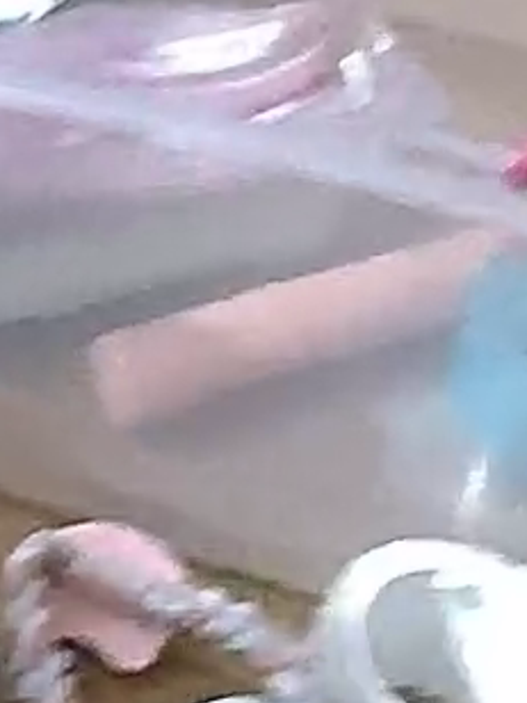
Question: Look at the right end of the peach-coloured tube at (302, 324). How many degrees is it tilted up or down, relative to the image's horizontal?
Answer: 18 degrees up

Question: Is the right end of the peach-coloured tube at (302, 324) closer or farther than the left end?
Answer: closer

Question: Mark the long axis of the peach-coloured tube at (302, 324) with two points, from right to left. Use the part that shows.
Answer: (509, 258) and (94, 392)

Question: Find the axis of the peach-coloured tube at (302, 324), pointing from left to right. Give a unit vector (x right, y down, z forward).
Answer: [0.81, -0.26, -0.53]

